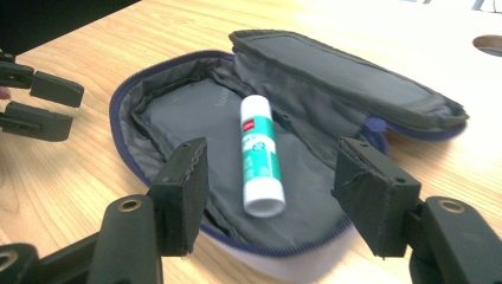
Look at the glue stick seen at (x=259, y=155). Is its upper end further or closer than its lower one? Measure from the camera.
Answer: Further.
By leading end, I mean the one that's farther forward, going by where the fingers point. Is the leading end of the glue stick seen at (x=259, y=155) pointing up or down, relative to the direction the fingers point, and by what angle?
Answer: 31° up.
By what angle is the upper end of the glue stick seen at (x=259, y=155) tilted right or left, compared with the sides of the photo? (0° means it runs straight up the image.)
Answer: 6° left.
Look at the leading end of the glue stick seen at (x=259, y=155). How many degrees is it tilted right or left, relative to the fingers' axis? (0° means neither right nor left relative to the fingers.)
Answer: 4° left.
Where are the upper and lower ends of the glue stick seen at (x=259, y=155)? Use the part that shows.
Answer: (x=252, y=95) and (x=266, y=217)
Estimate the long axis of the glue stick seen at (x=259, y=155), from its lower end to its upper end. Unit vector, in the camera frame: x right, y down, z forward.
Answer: x=-0.07, y=-0.75, z=0.66
